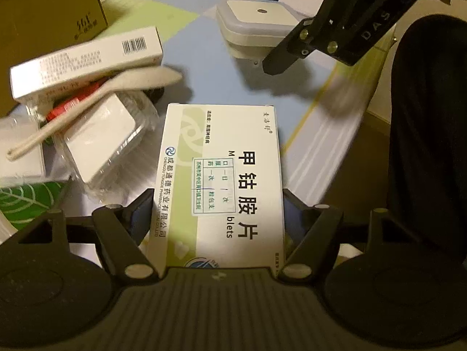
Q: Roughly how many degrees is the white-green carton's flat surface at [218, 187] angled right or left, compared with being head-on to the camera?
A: 0 degrees.
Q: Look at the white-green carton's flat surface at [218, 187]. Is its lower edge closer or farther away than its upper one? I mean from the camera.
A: Closer.
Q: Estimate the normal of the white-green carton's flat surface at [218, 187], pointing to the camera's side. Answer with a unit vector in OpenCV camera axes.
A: x=0.06, y=-0.36, z=-0.93
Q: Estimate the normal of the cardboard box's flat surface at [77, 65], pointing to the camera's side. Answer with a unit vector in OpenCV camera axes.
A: x=0.36, y=-0.05, z=-0.93
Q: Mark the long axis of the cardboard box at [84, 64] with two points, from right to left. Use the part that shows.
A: [160, 40] and [12, 93]
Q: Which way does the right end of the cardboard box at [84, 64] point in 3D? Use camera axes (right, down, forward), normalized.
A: x=0.86, y=-0.40, z=0.33
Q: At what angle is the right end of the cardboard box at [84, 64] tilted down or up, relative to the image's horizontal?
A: 20 degrees up.
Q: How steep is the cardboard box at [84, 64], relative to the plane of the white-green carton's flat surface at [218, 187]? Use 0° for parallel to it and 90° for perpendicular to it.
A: 6 degrees.
